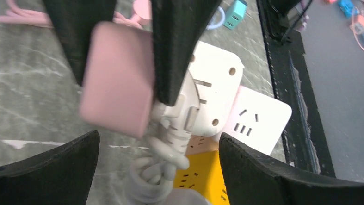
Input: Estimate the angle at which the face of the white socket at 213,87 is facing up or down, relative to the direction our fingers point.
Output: 31 degrees up
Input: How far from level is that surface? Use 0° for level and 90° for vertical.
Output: 36 degrees
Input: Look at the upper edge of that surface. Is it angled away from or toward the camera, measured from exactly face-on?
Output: toward
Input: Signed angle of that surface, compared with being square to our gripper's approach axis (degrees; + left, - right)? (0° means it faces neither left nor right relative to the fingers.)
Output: -22
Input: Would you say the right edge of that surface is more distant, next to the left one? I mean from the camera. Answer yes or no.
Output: yes
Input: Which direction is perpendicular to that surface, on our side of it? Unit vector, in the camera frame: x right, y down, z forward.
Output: (0.39, 0.27, -0.88)
